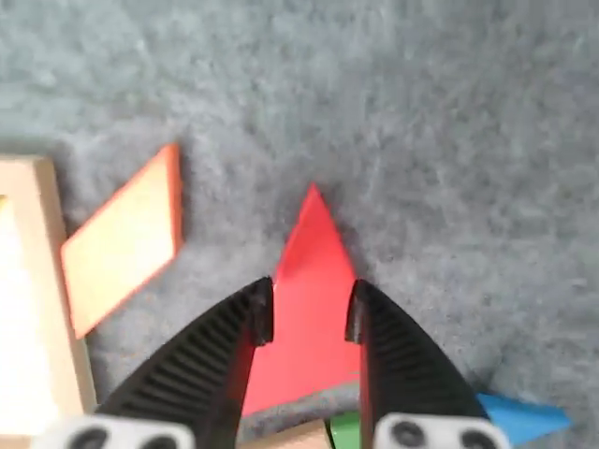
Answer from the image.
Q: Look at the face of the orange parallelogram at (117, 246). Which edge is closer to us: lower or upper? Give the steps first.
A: Normal (right, down, forward): (-0.06, 0.34, -0.94)
Result: the upper edge
